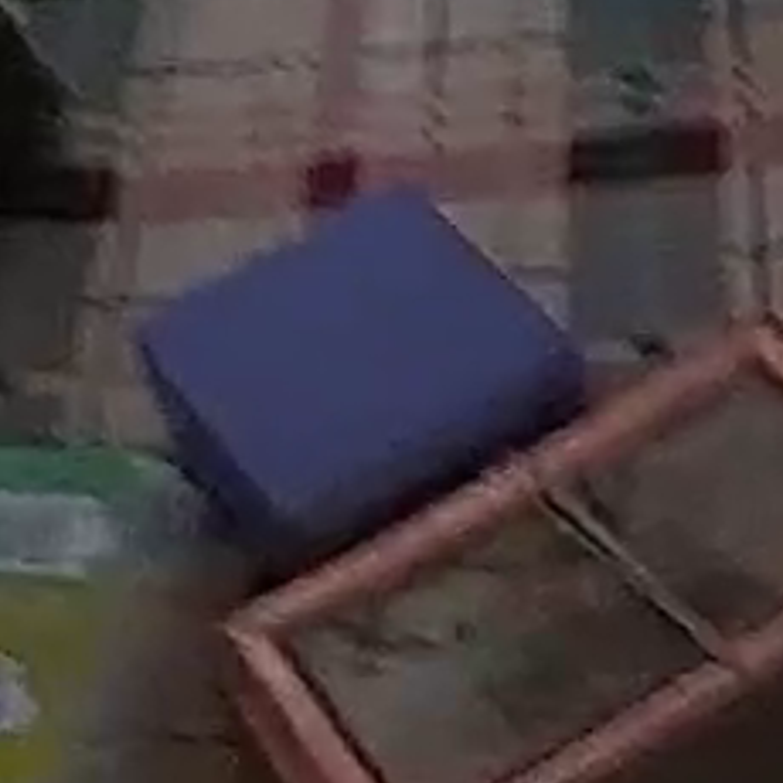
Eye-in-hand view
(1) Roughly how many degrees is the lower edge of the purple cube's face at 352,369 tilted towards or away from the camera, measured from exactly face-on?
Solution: Towards the camera by 36 degrees
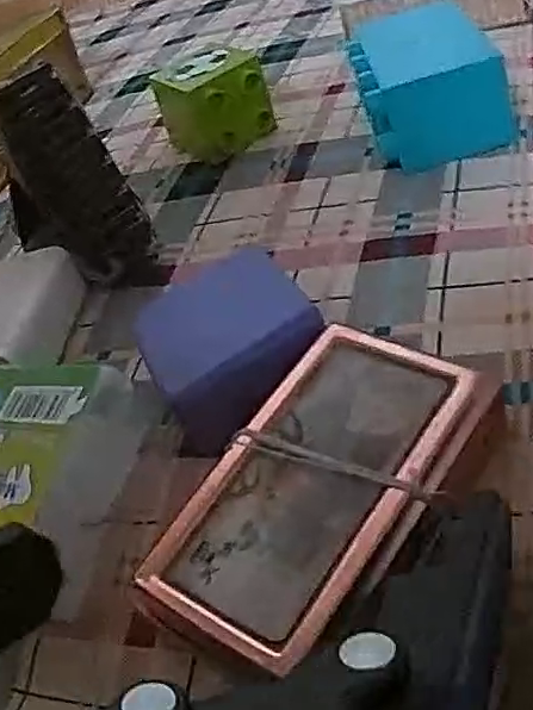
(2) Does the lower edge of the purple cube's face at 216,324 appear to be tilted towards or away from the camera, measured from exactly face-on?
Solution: Towards the camera
